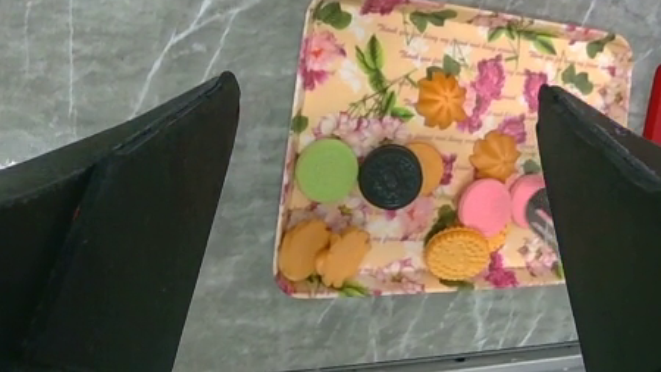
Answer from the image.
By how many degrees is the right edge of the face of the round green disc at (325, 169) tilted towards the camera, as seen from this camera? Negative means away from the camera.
-13
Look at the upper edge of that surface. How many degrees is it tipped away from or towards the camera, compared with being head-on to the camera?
12° towards.
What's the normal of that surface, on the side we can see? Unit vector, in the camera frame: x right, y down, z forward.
(0.24, 0.22, -0.95)
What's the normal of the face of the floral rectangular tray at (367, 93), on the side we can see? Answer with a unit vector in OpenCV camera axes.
(0.29, 0.24, -0.93)
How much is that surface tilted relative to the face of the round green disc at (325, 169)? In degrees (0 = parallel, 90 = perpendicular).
3°.
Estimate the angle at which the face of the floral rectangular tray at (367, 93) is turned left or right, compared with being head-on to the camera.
20° right.
